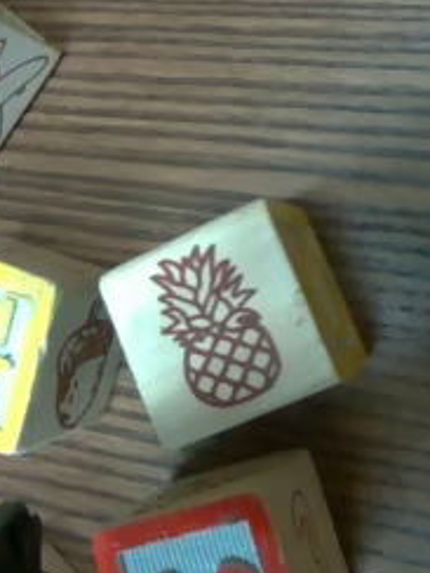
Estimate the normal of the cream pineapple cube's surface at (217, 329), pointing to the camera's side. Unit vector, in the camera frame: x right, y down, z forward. [-0.33, 0.04, -0.94]
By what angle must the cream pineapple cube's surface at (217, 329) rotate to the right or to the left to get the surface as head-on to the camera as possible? Turn it 19° right.
